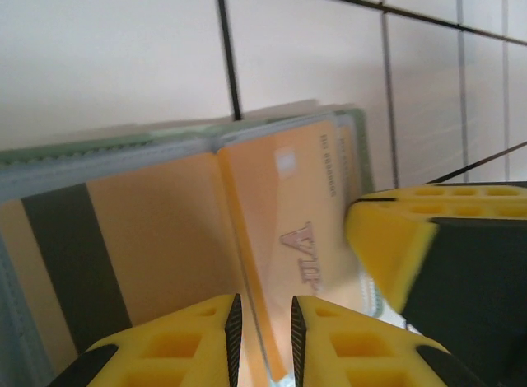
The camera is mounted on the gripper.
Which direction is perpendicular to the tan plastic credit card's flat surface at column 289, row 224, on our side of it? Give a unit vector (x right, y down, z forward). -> (0.63, 0.03, -0.77)
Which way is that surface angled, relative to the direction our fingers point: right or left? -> right
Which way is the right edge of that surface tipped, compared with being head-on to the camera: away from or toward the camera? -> away
